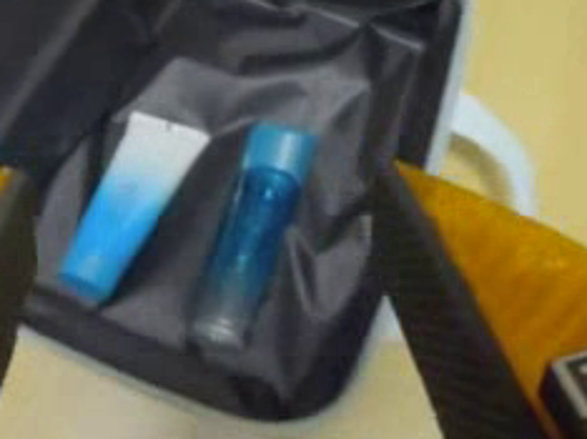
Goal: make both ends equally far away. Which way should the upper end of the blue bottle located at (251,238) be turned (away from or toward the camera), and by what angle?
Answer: turn it toward the camera by 16 degrees
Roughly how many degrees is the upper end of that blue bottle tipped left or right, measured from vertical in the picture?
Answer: right by 19 degrees
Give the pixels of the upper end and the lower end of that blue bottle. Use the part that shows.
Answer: (287,125) and (211,348)
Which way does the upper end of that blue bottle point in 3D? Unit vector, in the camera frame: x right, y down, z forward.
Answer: (0.23, -0.92, 0.31)
